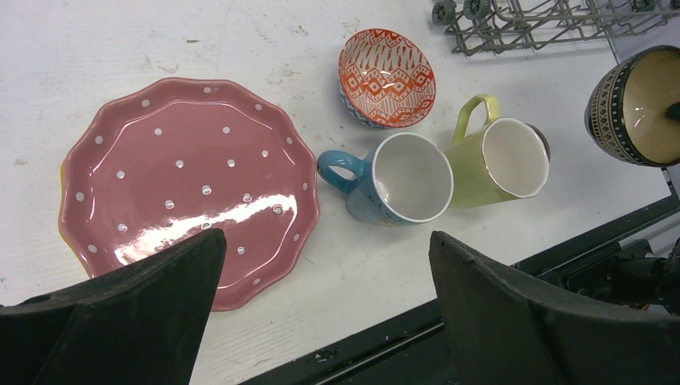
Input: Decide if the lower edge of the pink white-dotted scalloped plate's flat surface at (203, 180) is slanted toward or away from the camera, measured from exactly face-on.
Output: toward the camera
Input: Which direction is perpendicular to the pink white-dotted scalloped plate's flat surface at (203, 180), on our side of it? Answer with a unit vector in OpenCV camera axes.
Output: (0.27, -0.20, -0.94)
